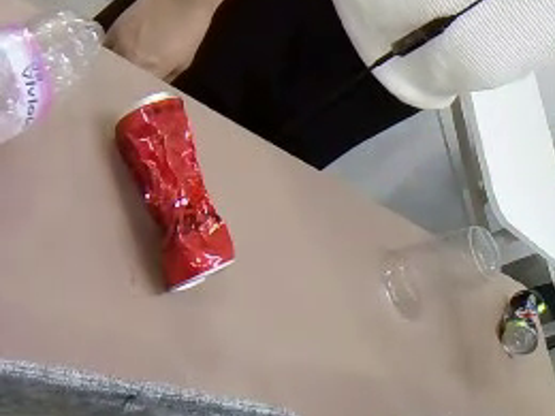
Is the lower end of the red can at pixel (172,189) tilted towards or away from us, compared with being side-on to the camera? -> towards
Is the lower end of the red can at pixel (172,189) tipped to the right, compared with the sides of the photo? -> yes
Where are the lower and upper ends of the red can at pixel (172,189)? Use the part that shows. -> (208,276) and (140,101)
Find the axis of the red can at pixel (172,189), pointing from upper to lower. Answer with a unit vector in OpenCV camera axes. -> x=0.42, y=0.89, z=-0.17
